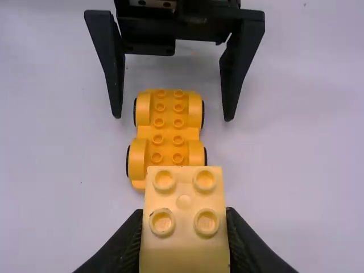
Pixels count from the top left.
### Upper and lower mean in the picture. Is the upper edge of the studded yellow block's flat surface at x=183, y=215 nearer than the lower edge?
No

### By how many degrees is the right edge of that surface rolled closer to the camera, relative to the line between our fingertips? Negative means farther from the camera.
-3

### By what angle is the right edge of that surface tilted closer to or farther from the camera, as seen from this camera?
3 degrees farther

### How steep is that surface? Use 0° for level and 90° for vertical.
1 degree

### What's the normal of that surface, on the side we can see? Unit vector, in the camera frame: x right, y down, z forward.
[0.04, -0.51, -0.86]

